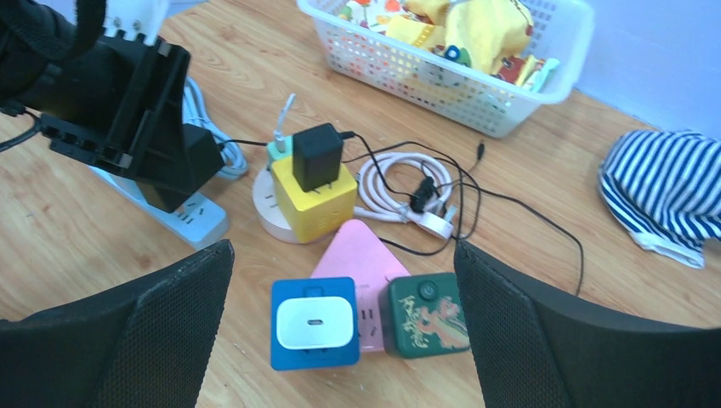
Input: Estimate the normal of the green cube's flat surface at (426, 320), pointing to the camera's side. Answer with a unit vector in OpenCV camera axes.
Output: [0.09, -0.39, -0.92]
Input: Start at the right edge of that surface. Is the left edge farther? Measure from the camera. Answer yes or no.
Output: no
